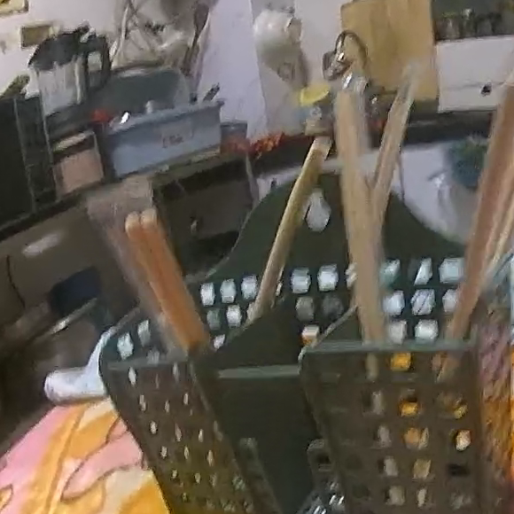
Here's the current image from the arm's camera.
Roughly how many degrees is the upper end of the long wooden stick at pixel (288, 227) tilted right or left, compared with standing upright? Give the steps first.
Ends: upper (324, 136); lower (257, 320)
Axis, lower to upper (right, down, forward): x=0.26, y=-0.94, z=-0.24
Up: x=-0.27, y=-0.94, z=-0.19
Result: 31° right.

